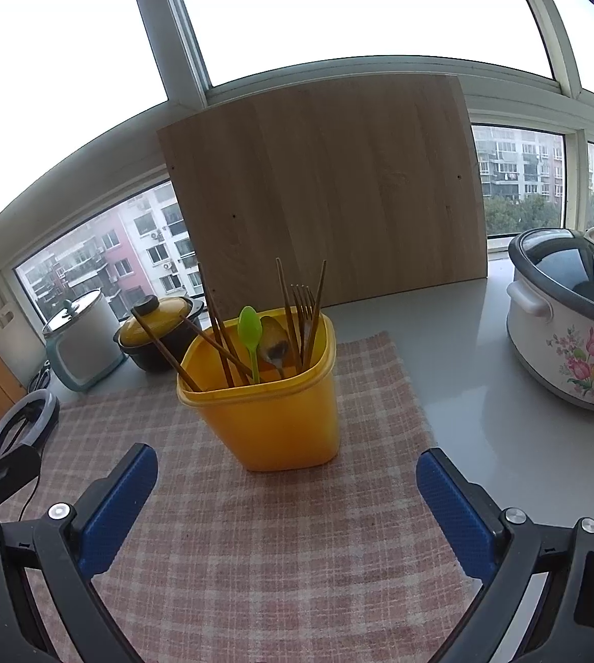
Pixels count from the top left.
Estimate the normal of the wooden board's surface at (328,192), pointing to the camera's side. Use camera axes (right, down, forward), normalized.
(0.00, 0.45, -0.89)
